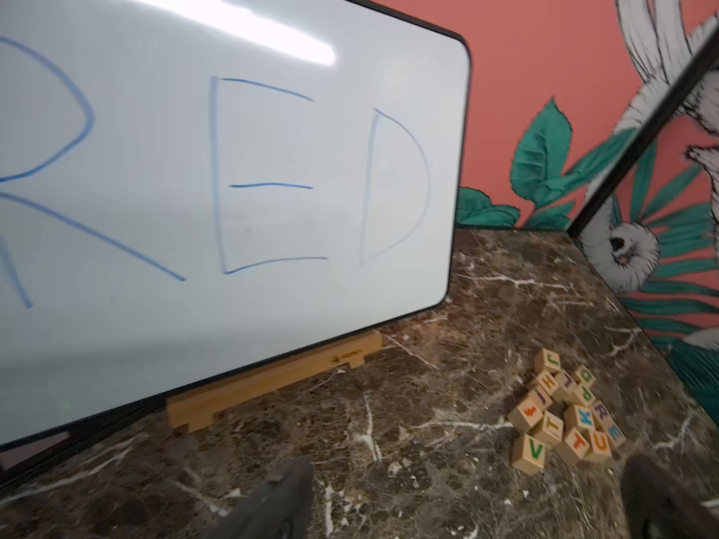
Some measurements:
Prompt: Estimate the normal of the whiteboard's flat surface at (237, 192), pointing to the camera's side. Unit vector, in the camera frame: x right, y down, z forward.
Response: [0.45, 0.35, -0.82]

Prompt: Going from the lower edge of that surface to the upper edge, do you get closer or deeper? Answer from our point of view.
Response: Closer

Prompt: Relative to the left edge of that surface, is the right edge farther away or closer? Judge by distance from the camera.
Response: Farther away

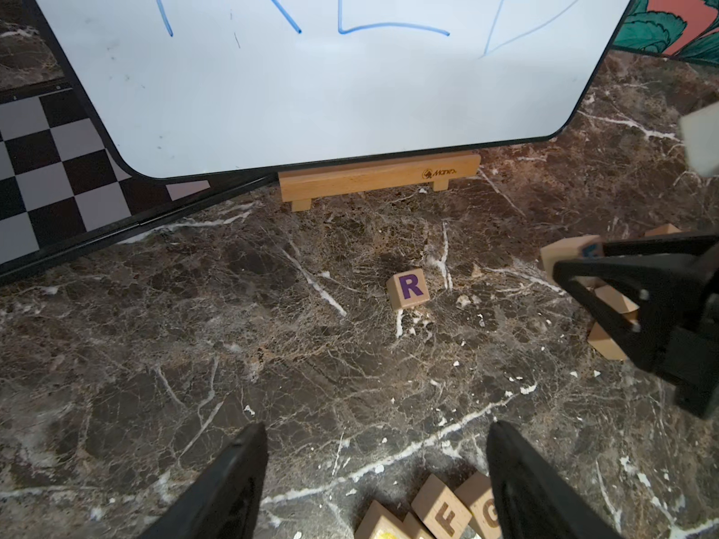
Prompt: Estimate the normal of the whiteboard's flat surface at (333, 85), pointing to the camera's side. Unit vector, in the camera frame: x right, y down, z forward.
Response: [0.28, 0.74, -0.62]

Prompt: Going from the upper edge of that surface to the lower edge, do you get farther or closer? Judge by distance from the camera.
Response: Farther

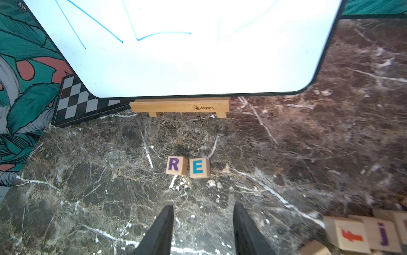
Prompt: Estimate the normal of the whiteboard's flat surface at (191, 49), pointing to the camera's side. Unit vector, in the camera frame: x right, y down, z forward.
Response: [-0.19, 0.69, -0.70]

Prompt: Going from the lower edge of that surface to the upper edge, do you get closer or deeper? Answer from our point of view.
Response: Closer

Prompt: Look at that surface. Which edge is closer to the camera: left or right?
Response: The right edge

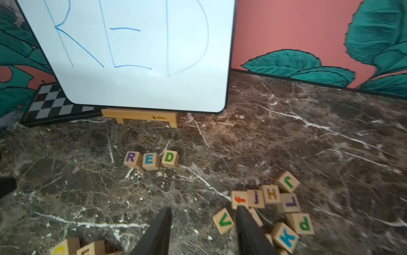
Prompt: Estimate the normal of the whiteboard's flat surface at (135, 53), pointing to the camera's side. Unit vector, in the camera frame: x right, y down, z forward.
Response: [-0.10, 0.54, -0.83]

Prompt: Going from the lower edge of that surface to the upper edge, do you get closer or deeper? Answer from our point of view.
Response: Closer

